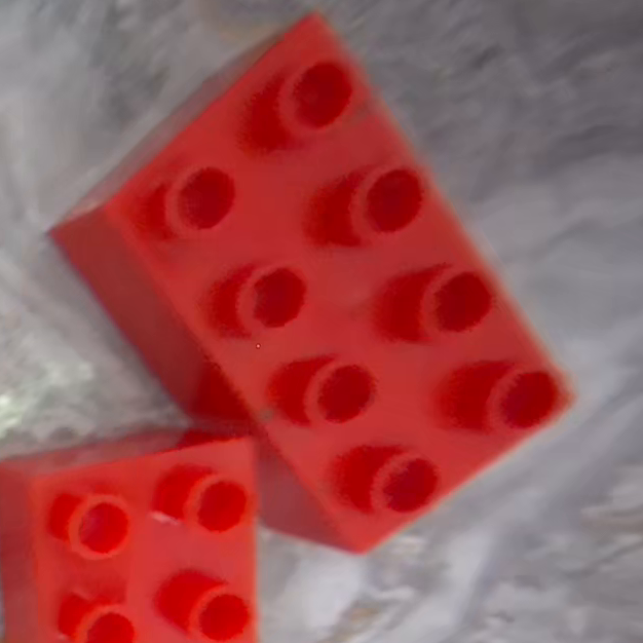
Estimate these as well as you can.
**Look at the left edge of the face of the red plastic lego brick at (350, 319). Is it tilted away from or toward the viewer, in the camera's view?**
Toward.

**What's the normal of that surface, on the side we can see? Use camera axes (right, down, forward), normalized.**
x=0.58, y=0.00, z=-0.81

